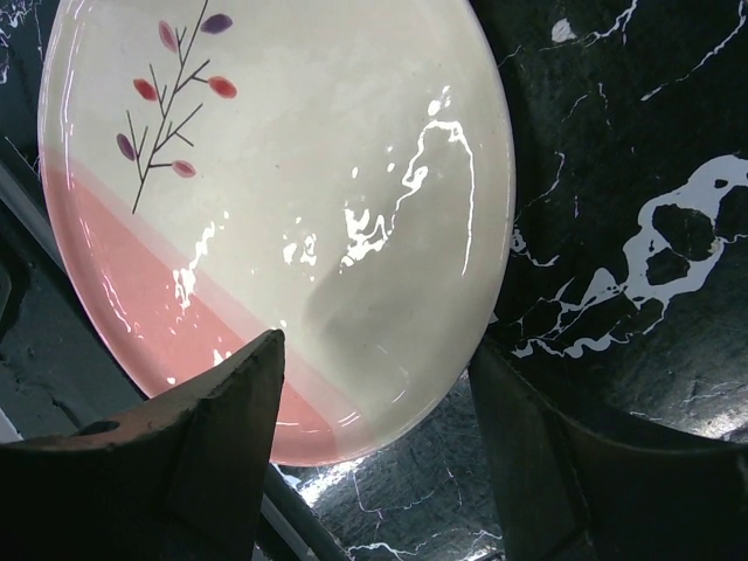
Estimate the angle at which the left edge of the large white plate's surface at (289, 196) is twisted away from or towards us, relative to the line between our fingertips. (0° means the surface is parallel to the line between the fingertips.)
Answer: away by 23°
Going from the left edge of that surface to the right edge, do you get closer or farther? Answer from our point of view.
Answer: closer
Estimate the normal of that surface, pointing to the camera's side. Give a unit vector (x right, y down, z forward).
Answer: x=-0.41, y=0.19, z=-0.89
